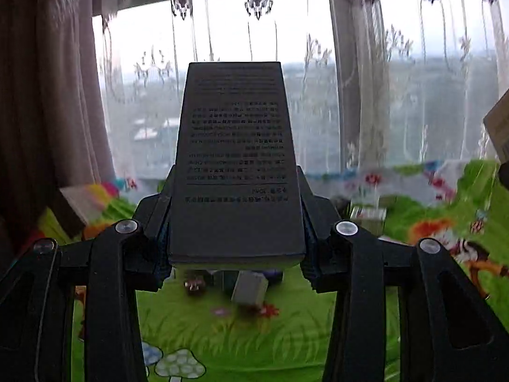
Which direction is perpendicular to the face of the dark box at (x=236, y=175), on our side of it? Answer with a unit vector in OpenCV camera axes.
(0.06, -0.38, -0.92)
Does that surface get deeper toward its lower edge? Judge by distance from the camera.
No
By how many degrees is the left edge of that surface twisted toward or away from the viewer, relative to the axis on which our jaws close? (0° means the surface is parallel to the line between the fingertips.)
Away by 1 deg
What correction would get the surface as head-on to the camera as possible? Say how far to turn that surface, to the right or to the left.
Turn it left by 1 deg
